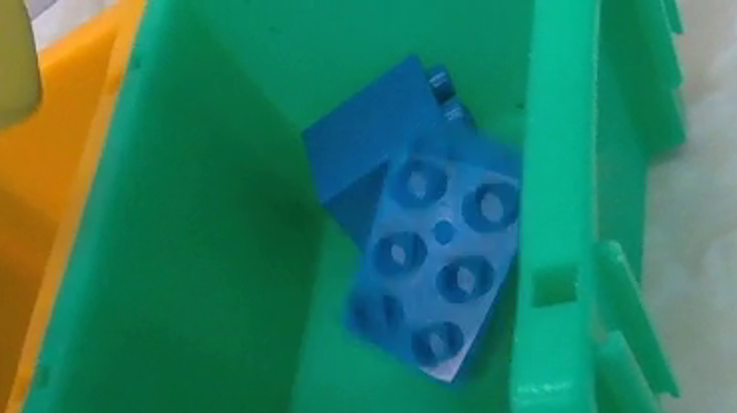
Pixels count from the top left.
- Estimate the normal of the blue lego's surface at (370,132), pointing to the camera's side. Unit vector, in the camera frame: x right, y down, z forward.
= (-0.52, -0.53, -0.67)
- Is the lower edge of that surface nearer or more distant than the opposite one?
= Nearer
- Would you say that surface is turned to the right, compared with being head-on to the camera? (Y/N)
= N
